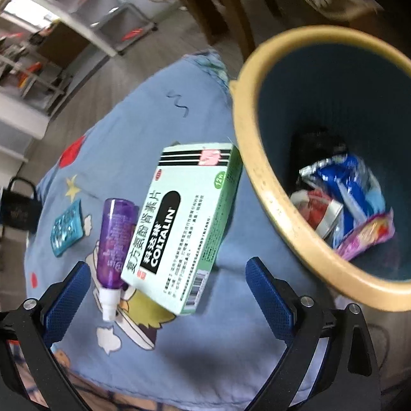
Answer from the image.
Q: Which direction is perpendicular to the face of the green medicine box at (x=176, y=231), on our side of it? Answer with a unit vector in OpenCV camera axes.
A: [-0.46, -0.35, -0.82]
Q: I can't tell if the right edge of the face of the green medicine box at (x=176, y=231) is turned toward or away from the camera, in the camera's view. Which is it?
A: Toward.
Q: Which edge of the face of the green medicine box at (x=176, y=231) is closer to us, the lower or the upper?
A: Lower.
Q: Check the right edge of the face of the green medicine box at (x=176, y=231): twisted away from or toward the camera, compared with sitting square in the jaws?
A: Toward.
